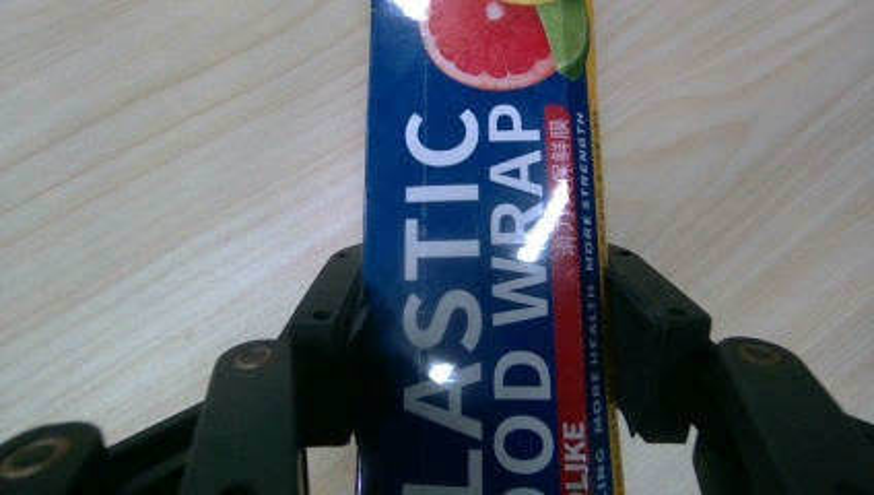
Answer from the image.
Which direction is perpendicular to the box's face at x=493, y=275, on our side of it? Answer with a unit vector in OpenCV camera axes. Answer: [-0.05, -0.19, -0.98]
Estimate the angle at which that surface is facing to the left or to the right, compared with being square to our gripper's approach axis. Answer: left by 4 degrees
